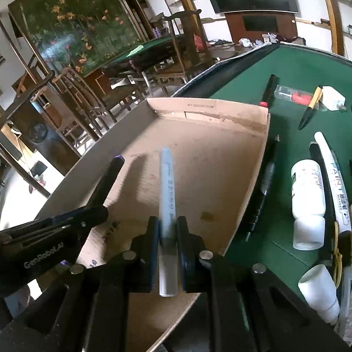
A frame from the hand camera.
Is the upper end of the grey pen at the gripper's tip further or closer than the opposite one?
further

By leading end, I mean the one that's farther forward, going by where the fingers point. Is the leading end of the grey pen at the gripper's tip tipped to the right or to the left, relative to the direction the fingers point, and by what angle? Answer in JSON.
{"direction": "left", "degrees": 1}

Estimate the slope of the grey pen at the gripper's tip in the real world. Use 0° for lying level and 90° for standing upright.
3 degrees

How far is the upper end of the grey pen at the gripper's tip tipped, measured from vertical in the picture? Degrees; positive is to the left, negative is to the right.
1

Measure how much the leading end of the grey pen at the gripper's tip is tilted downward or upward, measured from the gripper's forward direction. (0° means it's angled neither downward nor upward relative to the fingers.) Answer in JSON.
{"direction": "up", "degrees": 35}

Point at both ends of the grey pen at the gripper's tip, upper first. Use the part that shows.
(166,147) and (169,297)

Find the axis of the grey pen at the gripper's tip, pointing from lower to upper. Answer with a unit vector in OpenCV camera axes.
x=-0.05, y=-0.76, z=0.65

